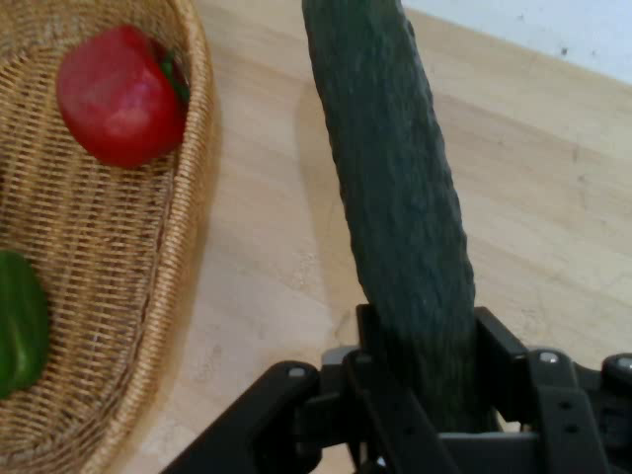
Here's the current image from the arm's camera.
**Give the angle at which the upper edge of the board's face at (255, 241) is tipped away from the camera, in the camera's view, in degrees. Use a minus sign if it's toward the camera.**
15

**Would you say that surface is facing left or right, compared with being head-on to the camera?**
left

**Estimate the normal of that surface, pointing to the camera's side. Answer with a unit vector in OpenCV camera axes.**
x=-0.18, y=-0.25, z=-0.95

